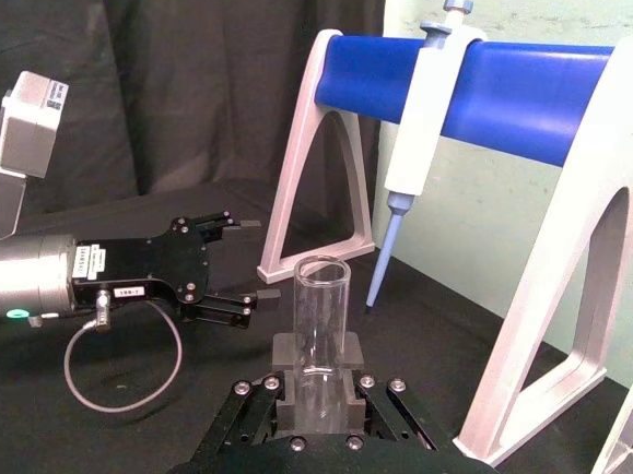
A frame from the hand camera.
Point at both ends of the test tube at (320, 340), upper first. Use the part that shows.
(319, 256) and (321, 433)

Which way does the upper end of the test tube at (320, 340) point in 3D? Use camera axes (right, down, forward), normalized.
[-0.01, -0.97, -0.26]

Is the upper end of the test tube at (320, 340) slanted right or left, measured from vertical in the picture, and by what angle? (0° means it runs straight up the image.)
left by 1°

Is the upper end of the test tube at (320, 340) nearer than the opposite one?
yes

